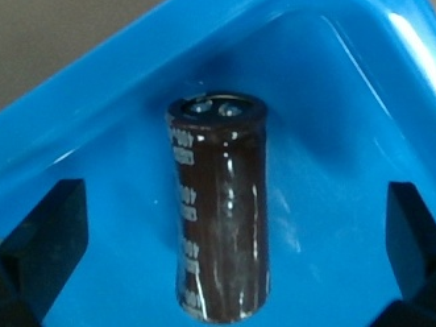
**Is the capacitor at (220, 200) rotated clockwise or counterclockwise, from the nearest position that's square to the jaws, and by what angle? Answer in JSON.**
{"direction": "none", "degrees": 0}

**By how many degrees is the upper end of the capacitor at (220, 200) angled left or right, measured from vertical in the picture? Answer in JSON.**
{"direction": "left", "degrees": 3}

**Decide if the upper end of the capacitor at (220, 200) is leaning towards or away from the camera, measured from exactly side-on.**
Towards.

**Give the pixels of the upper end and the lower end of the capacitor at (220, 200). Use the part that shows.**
(215, 92) and (226, 324)

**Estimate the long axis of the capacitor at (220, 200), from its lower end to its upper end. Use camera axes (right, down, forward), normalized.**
x=-0.06, y=-0.89, z=-0.45

